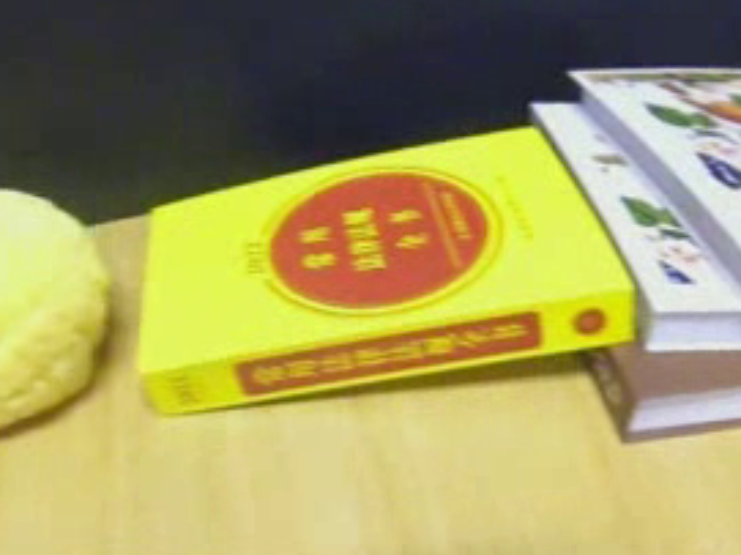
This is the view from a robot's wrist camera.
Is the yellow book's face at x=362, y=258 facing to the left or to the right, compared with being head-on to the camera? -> left
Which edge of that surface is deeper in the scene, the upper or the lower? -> upper
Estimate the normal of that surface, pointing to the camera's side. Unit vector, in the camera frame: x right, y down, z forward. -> (-0.19, -0.75, -0.64)
